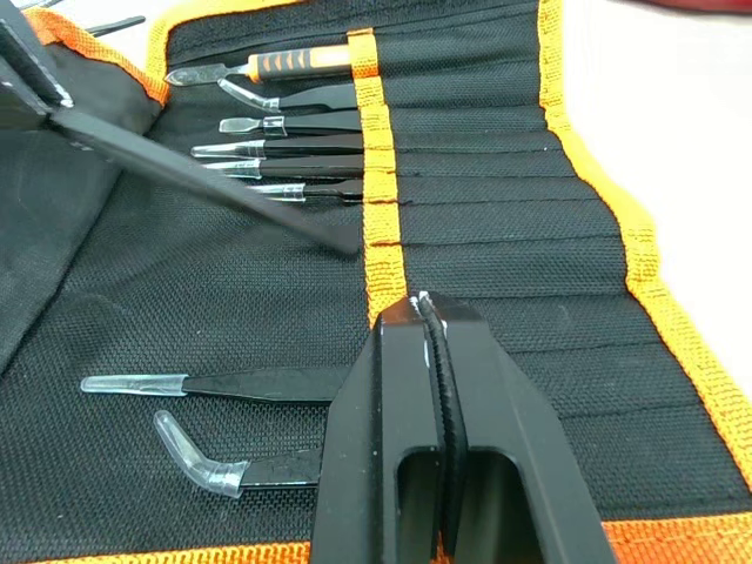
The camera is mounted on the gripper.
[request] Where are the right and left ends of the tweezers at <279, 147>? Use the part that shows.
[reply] <362, 143> and <190, 153>
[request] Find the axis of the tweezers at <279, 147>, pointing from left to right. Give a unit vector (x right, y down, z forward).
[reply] [1.00, -0.04, -0.07]
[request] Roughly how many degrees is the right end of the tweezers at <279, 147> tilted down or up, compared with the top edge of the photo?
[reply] 3° up
